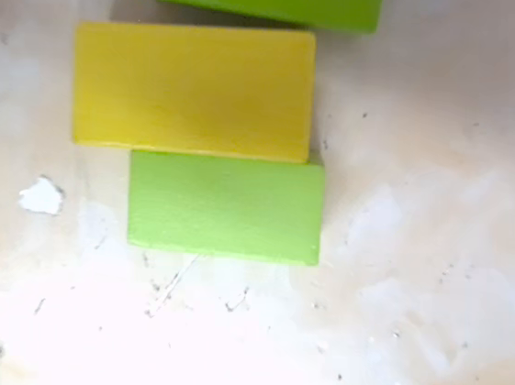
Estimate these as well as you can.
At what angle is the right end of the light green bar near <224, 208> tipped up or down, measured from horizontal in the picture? 7° down
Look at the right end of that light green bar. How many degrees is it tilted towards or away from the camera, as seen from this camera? 6° towards
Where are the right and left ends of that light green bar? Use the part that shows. <322, 220> and <128, 197>
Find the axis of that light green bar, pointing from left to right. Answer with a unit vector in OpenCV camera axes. x=0.99, y=0.10, z=-0.05
